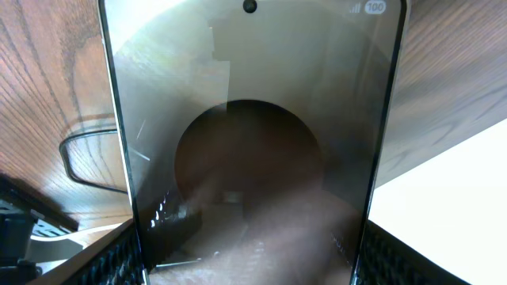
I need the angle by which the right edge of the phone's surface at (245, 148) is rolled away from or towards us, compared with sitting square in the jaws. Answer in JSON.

{"direction": "away", "degrees": 1}

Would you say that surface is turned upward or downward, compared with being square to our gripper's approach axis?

up

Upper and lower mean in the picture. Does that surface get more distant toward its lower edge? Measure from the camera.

yep

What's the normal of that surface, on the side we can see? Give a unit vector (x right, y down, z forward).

[0.01, 0.27, -0.96]

